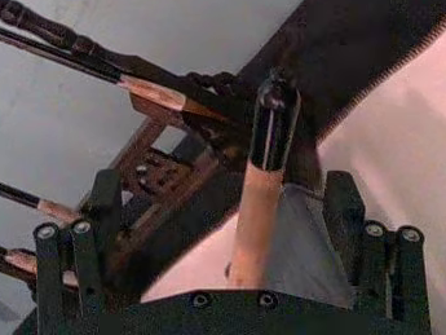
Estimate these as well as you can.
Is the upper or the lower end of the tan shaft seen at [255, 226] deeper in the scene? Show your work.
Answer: Ends: lower [244, 290]; upper [266, 166]
Axis, upper to lower (right, down, forward): x=-0.12, y=0.82, z=0.56
Result: lower
